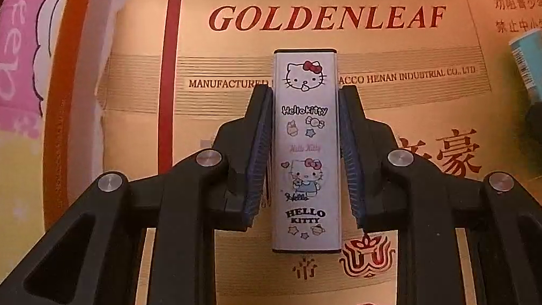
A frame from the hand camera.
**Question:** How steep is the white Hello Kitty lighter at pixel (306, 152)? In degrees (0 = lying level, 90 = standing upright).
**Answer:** 0°

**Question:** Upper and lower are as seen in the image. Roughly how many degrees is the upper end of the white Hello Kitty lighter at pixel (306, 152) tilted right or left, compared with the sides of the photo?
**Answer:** 1° right

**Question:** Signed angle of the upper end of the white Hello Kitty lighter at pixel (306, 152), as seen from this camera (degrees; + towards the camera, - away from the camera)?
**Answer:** -3

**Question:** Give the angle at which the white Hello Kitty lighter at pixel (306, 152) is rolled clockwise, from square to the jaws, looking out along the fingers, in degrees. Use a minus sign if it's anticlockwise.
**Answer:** 1

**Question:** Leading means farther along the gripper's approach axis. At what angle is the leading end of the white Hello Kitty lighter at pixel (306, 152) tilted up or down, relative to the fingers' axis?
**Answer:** 48° up

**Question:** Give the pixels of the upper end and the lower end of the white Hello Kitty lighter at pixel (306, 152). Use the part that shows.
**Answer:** (307, 48) and (305, 253)

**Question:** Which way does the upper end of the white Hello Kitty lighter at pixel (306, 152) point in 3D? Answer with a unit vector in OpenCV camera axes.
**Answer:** (0.04, -1.00, 0.04)

